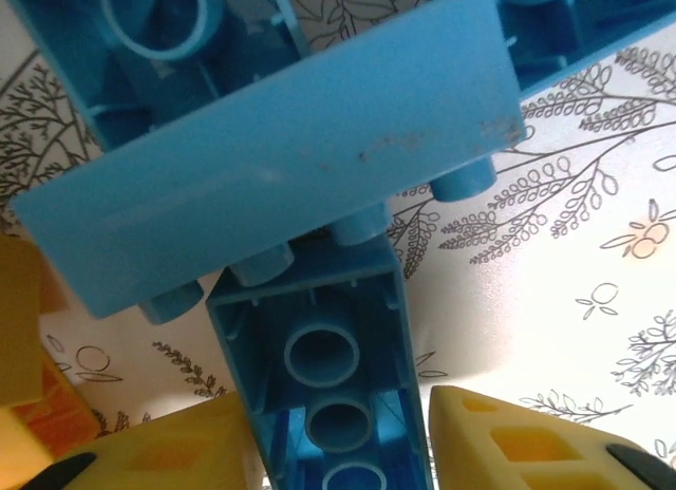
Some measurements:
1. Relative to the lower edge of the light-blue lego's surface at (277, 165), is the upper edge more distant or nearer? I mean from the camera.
nearer
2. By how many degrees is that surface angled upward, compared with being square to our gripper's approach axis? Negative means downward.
5
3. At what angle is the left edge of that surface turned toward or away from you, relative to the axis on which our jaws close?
2 degrees toward
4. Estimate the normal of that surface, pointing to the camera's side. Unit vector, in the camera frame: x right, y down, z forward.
(0.03, 0.34, -0.94)
